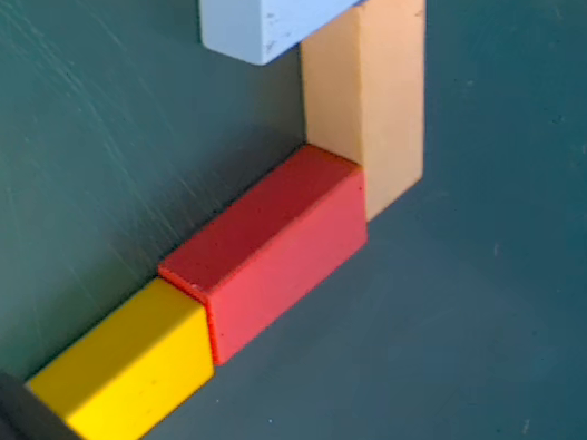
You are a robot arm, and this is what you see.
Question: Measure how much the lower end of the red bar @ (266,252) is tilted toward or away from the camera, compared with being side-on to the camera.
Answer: 25° toward the camera

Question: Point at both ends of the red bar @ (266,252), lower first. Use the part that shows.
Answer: (183,336) and (355,164)

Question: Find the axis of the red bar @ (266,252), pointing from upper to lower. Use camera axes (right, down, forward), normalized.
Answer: (-0.57, 0.68, -0.45)

